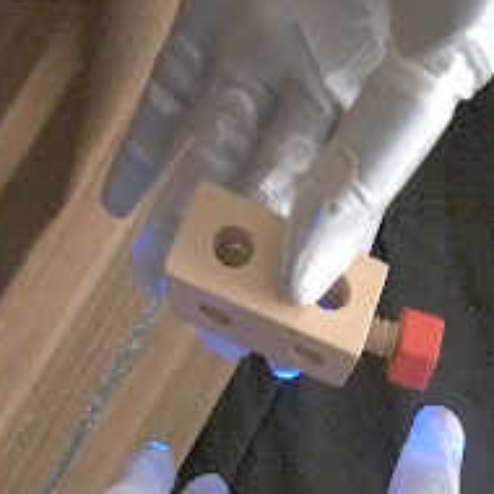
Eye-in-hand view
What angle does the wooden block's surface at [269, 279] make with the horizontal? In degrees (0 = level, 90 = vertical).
82 deg.

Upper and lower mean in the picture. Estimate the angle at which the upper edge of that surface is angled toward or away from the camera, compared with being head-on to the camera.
22 deg away.

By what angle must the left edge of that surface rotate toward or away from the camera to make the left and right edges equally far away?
Turn it 5 deg away from the camera.

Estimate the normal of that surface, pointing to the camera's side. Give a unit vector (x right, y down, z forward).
(0.04, -0.42, -0.91)

